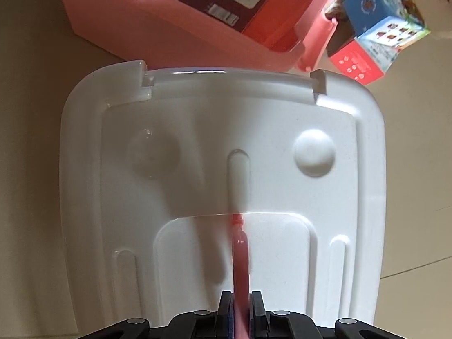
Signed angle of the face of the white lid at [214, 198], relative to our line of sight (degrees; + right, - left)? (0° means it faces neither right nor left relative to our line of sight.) 7
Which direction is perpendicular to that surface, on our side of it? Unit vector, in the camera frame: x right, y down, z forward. (0.16, 0.03, -0.99)
